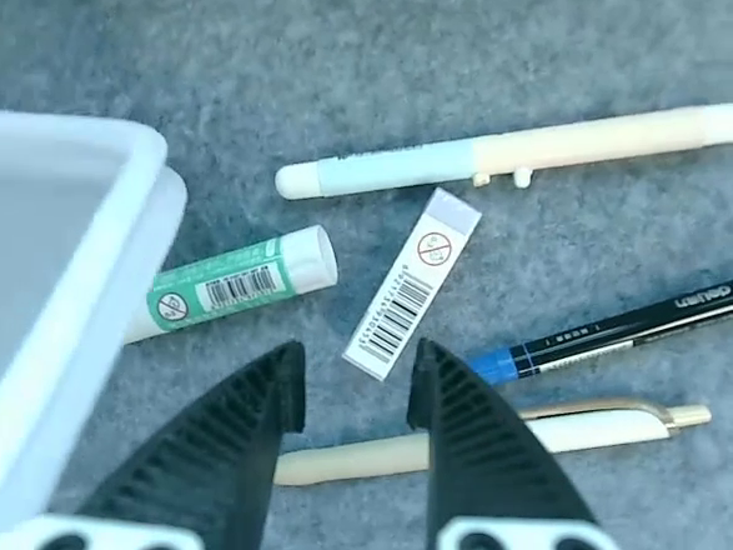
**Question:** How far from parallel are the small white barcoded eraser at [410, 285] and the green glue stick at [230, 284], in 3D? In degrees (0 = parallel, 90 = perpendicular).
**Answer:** 41°.

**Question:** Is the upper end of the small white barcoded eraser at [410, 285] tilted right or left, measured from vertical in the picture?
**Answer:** Right.

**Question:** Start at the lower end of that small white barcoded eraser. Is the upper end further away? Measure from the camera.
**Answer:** No.

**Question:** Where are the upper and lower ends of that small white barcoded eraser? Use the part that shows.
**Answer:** [461, 201] and [359, 369]

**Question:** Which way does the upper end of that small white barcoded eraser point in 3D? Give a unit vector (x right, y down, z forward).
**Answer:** [0.50, -0.85, -0.16]

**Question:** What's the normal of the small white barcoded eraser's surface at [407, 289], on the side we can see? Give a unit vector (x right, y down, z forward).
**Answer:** [-0.12, 0.11, -0.99]

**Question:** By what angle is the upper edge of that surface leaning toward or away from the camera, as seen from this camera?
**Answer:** Toward the camera by 8°.

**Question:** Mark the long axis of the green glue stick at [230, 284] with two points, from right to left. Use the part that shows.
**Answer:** [333, 249] and [117, 322]

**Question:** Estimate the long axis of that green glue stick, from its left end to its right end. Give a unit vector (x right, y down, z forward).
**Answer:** [0.94, -0.31, -0.16]

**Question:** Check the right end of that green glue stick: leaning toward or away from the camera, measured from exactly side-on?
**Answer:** Toward the camera.

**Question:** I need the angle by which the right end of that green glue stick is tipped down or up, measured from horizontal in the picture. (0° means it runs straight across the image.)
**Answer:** Up by 19°.

